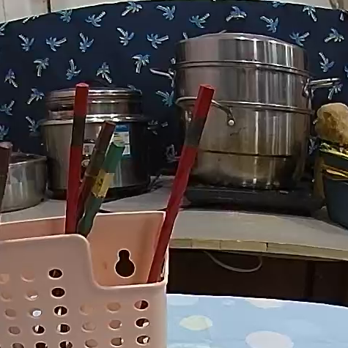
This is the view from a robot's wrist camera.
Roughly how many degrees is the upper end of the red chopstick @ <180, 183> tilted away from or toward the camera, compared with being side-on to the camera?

18 degrees toward

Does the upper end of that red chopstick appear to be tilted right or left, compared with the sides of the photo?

Right

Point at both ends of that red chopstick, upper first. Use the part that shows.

<208, 85> and <151, 283>

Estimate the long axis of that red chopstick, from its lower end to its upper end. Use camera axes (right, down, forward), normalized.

x=0.26, y=-0.92, z=-0.28

